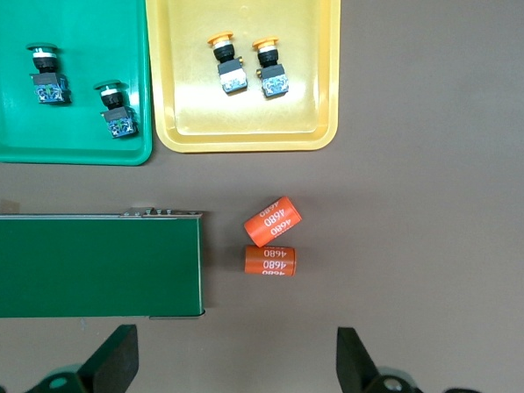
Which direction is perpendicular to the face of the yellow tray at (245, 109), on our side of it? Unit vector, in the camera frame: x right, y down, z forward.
(0.04, 0.17, -0.99)
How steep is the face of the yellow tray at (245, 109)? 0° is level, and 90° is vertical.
0 degrees
